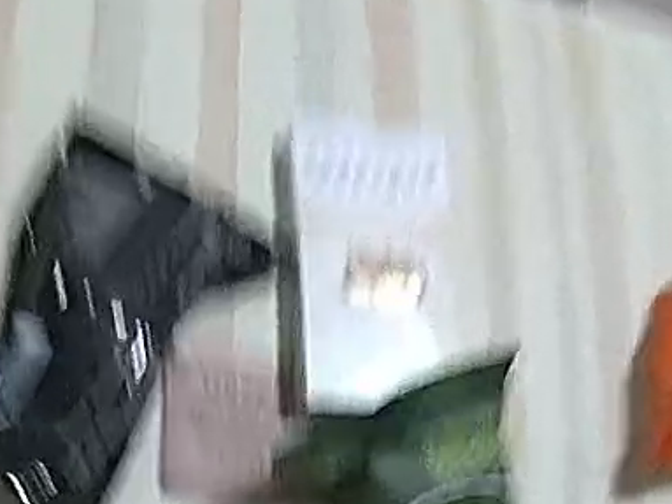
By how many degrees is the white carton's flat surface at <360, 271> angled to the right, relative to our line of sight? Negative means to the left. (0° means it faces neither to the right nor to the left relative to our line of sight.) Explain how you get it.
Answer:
Normal (right, down, forward): x=0.30, y=-0.43, z=-0.85
Result: 20
